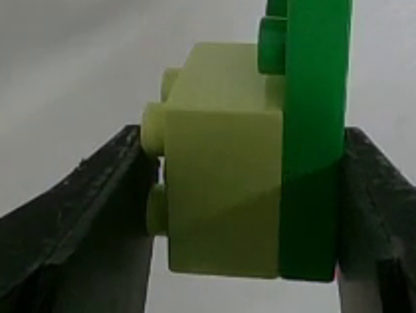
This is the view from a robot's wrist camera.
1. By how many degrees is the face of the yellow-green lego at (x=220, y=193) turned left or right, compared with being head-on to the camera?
7° left.
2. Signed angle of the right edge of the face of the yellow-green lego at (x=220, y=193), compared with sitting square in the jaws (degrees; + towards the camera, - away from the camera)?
2
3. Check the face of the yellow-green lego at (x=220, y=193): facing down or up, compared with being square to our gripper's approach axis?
Up.
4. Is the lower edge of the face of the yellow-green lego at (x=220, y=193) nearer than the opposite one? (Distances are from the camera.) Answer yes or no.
No.
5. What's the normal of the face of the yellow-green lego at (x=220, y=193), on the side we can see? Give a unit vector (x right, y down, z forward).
(-0.12, 0.39, -0.91)
